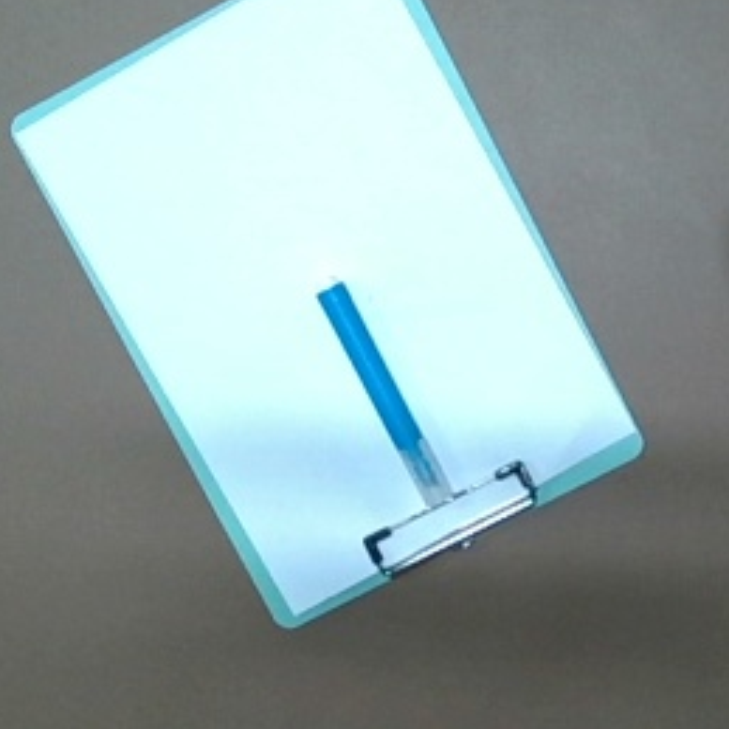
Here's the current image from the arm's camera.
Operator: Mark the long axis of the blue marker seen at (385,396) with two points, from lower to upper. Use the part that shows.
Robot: (442,504) and (329,287)
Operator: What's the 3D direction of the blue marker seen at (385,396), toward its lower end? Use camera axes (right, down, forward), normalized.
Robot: x=0.46, y=0.88, z=0.12
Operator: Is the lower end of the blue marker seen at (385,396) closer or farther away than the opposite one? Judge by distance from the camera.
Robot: farther away
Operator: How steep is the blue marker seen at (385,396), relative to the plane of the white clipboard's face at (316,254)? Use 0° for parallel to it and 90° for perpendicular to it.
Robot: 5°
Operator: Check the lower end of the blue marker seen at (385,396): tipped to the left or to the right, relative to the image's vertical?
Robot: right
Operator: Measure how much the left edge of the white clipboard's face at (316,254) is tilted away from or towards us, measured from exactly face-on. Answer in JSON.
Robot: {"direction": "away", "degrees": 8}
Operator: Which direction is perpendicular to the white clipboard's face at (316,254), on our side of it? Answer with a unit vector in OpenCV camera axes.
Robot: x=-0.09, y=0.09, z=-0.99
